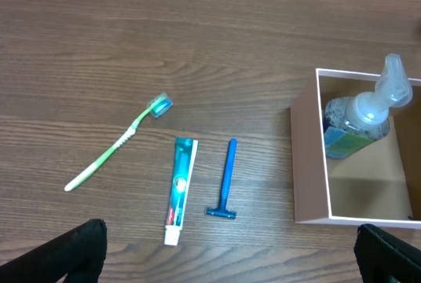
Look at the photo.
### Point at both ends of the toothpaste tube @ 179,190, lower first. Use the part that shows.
170,245 and 188,139

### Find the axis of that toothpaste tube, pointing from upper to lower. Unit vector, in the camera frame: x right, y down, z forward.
[-0.13, 0.94, -0.33]

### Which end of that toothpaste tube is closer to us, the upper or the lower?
Lower

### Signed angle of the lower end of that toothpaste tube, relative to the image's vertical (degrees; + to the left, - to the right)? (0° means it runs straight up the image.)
9

